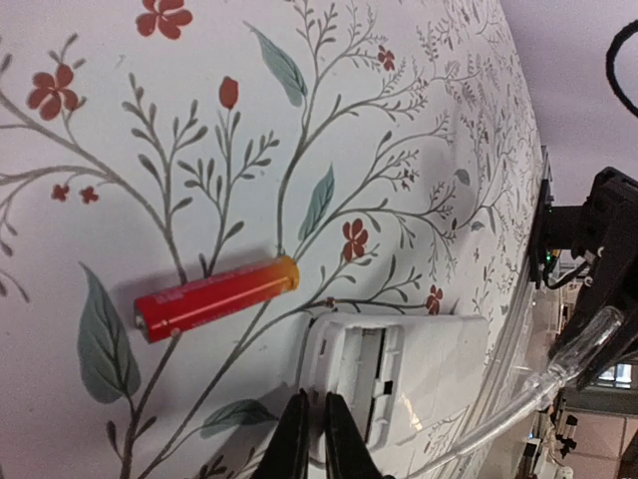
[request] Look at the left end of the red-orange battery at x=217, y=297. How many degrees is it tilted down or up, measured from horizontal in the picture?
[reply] 18 degrees down
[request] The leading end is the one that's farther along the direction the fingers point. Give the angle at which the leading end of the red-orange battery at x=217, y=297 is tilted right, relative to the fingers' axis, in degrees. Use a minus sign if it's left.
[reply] 45
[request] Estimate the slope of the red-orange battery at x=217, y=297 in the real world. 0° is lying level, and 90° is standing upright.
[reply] 1 degree
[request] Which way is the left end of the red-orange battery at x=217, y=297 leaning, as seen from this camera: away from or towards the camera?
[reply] towards the camera
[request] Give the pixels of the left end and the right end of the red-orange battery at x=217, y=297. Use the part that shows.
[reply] x=135, y=324 and x=297, y=269
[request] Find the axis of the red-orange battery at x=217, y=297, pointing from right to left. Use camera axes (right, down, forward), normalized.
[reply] [-0.69, 0.20, -0.69]
